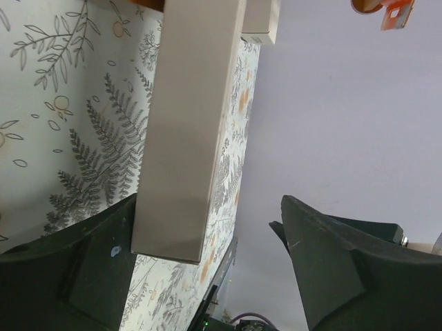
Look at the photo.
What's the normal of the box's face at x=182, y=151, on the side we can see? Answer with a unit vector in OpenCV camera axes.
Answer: x=-0.01, y=0.06, z=-1.00
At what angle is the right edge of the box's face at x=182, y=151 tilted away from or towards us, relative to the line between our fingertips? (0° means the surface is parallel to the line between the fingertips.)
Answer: 1° towards us.
